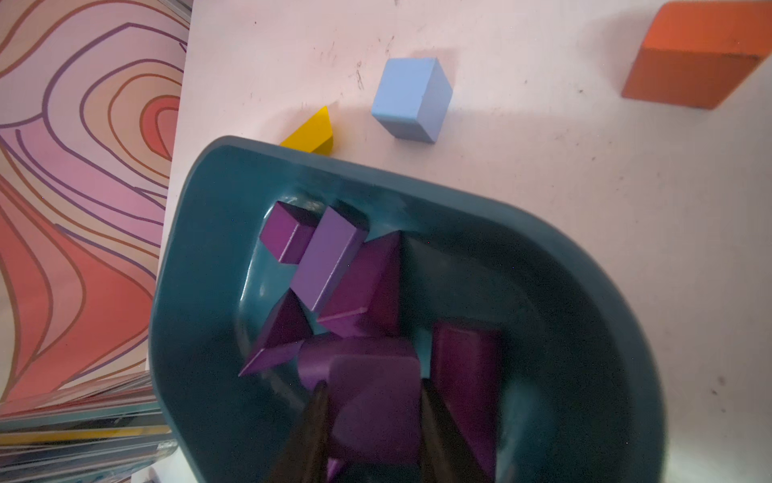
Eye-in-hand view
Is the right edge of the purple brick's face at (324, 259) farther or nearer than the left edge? Nearer.
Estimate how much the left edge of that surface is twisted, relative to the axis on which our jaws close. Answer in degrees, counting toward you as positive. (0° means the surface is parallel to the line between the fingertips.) -31
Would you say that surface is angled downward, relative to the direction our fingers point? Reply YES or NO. NO
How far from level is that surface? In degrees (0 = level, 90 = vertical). 1°.
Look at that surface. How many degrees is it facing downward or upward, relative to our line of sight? 5° up.
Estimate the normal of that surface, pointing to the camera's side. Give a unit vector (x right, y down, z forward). x=-0.47, y=-0.11, z=-0.87
